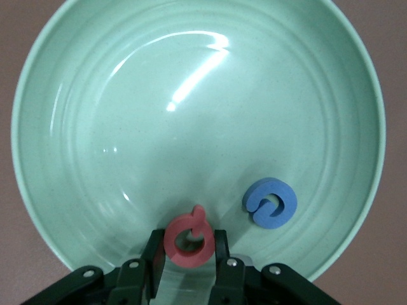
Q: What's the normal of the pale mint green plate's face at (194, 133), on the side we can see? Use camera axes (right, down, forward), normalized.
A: [0.03, 0.13, -0.99]
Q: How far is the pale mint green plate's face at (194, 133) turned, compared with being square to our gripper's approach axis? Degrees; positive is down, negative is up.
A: 1
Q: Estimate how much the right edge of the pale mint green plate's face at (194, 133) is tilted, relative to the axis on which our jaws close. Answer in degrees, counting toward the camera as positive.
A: -1
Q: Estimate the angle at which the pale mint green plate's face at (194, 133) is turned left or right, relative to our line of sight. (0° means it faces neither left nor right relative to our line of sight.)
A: 0°
